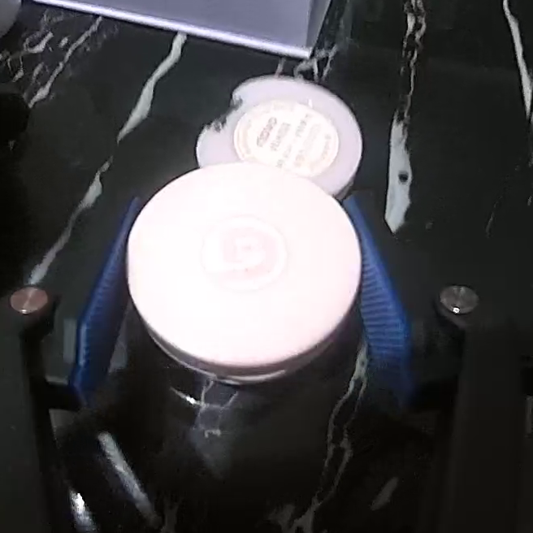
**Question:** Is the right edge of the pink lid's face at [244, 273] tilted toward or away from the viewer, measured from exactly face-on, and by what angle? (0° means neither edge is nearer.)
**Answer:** 0°

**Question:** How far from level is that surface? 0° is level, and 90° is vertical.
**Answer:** 3°

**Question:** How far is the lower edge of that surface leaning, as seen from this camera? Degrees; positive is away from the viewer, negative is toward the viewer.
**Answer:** -22

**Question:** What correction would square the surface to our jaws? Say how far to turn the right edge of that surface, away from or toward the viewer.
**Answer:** turn it 1° away from the viewer

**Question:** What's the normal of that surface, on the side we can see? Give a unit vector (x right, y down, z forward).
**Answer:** (0.03, -0.38, -0.92)

